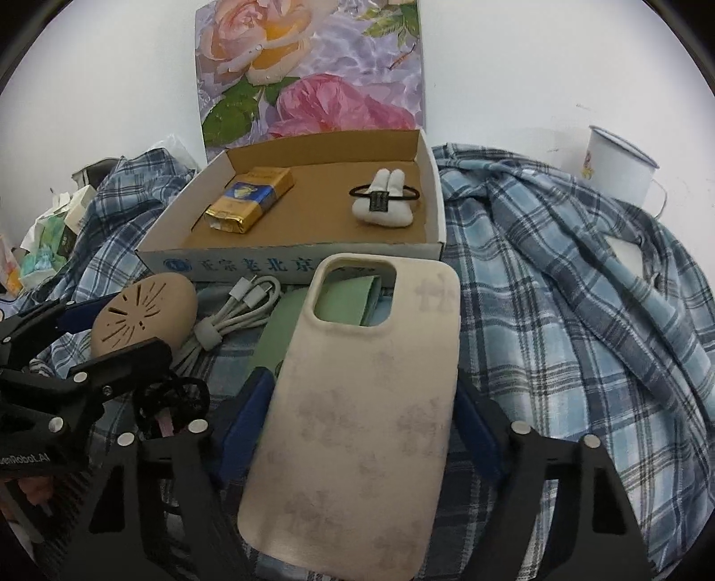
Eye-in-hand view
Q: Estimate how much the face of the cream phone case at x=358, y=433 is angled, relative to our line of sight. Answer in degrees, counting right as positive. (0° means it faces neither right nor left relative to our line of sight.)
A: -5
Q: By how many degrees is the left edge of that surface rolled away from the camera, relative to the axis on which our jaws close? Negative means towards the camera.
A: 6
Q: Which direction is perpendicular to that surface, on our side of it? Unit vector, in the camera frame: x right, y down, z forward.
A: x=-0.09, y=-0.56, z=-0.82
